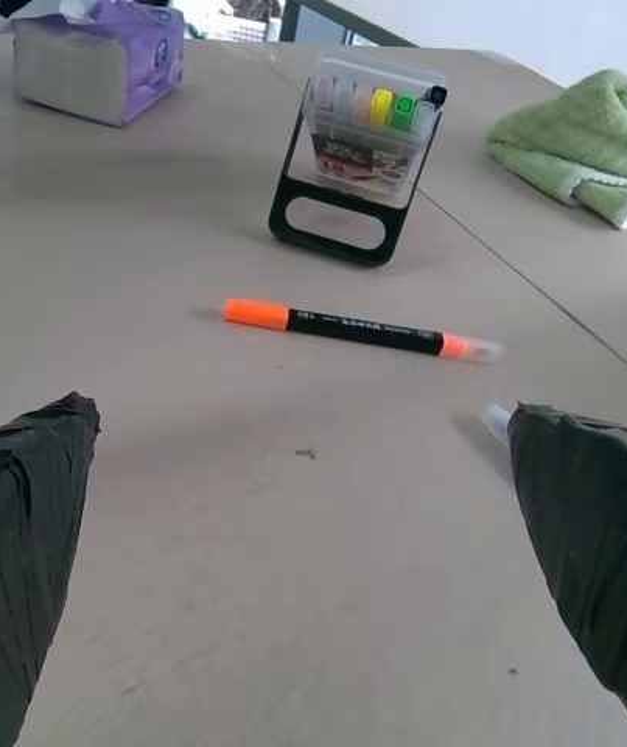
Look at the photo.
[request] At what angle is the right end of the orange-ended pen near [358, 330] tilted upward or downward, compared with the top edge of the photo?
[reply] 10° down
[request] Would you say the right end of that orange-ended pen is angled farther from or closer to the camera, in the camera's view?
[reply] farther
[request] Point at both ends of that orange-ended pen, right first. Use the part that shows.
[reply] [501, 354] and [225, 307]
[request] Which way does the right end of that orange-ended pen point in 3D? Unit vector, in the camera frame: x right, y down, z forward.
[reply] (0.97, 0.16, 0.17)
